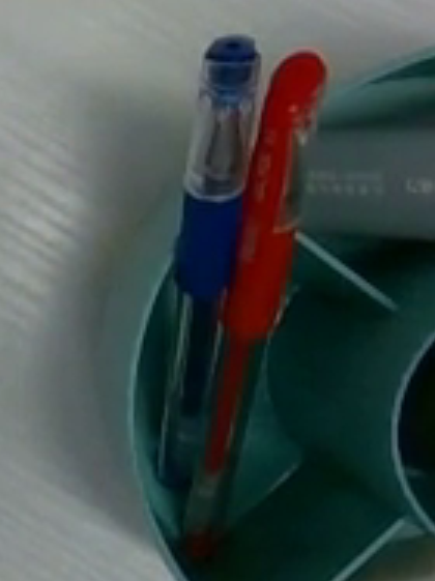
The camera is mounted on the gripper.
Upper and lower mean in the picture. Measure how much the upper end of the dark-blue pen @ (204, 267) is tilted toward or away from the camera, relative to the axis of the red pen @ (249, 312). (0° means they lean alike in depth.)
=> 4 deg toward.
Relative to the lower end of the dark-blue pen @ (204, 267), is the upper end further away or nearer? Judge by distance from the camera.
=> Nearer.
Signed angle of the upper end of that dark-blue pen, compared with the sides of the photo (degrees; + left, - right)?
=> -8
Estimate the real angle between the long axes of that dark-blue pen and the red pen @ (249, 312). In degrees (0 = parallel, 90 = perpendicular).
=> 4 deg.
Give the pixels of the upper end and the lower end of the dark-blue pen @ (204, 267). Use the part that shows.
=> (235, 38) and (173, 486)
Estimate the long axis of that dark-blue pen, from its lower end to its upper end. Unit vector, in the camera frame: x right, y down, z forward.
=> x=0.08, y=-0.67, z=-0.74
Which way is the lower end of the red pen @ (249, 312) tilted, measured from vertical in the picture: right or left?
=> Left.
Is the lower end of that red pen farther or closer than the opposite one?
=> Farther.
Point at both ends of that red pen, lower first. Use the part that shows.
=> (198, 559) and (302, 53)
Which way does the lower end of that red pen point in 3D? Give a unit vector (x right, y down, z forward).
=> x=-0.10, y=0.71, z=0.69
